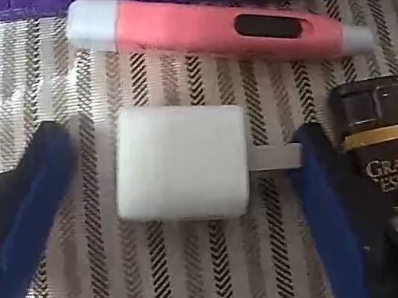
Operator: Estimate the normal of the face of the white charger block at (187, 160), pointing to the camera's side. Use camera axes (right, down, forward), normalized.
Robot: (0.09, -0.14, -0.99)
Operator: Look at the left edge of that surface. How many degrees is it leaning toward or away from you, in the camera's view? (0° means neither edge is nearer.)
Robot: toward by 4 deg
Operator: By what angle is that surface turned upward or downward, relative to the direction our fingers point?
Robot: up by 40 deg
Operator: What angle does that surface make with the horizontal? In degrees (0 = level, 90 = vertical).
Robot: 3 deg
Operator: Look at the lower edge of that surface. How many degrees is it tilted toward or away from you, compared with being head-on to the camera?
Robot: toward by 7 deg
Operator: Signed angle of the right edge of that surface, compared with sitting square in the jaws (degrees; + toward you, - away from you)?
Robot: -2
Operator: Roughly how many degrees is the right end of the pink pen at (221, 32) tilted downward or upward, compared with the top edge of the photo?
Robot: down by 4 deg
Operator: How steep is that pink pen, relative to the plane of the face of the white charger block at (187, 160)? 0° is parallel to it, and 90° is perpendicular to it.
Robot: 3 deg
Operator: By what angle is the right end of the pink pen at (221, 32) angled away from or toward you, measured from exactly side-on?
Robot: away by 11 deg
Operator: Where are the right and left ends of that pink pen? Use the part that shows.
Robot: (374, 41) and (67, 20)
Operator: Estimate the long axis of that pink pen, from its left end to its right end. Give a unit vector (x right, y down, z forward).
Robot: (0.99, 0.04, 0.14)
